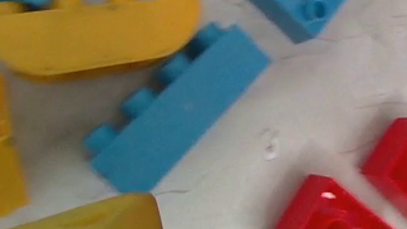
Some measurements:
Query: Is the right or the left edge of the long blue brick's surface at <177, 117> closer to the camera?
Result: Left
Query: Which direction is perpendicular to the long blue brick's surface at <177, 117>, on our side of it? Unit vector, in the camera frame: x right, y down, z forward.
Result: [0.24, -0.02, -0.97]
